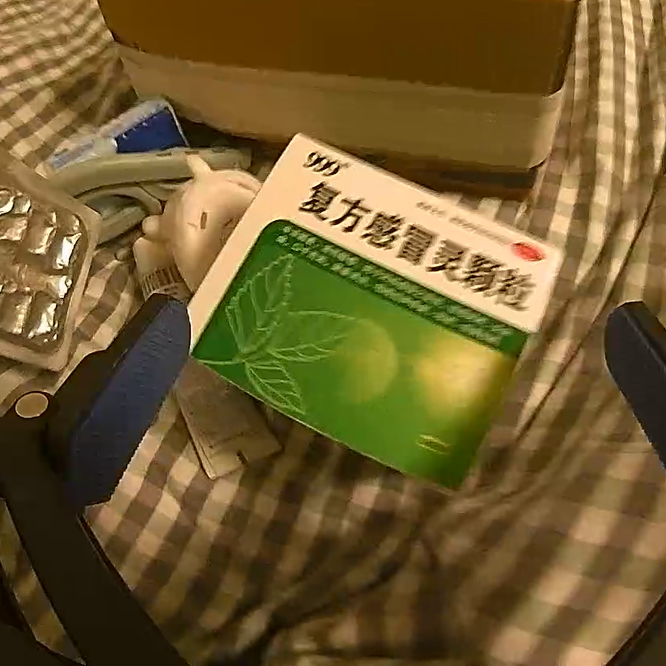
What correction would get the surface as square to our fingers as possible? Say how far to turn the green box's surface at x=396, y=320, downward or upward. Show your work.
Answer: Normal (right, down, forward): [-0.05, -0.13, -0.99]
Fingers: [0.12, -0.57, 0.81]
Result: turn it downward by 43°
